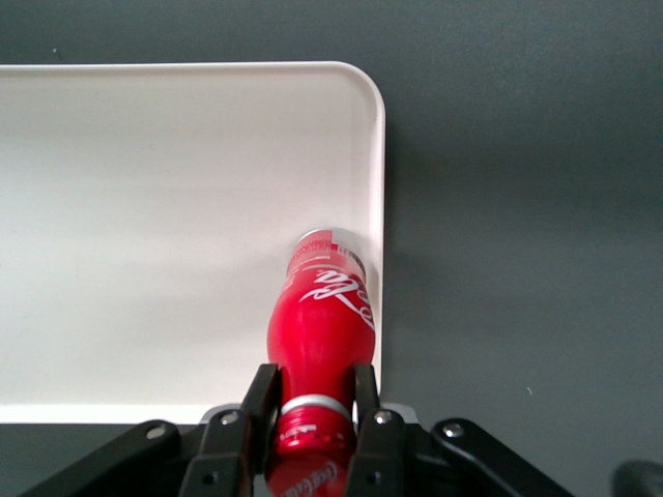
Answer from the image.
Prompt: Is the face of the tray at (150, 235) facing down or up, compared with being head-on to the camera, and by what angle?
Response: 11 deg down

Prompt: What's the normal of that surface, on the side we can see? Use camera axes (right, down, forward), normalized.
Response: (0.00, 0.21, -0.98)

